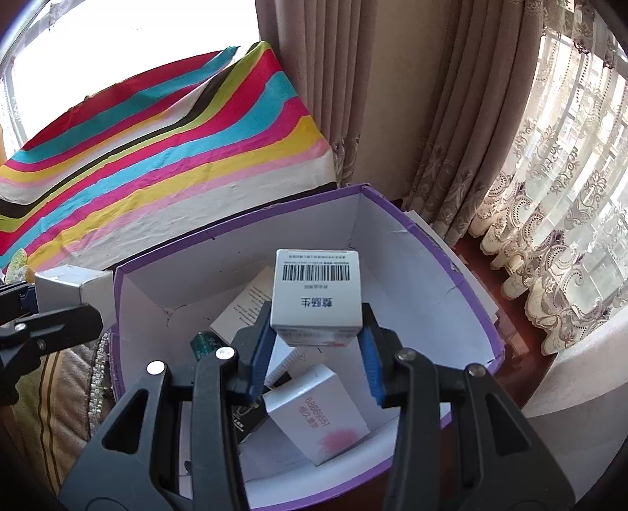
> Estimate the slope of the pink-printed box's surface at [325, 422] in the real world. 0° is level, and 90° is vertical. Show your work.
Normal (right, down, forward): x=0.33, y=-0.08, z=-0.94
Up: x=0.04, y=-0.60, z=-0.80
Result: 35°.
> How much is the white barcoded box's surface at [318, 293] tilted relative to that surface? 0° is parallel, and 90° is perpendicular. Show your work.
Normal (right, down, forward): x=-0.01, y=-0.49, z=-0.87
Other normal: x=0.33, y=-0.08, z=-0.94
Result: 31°.
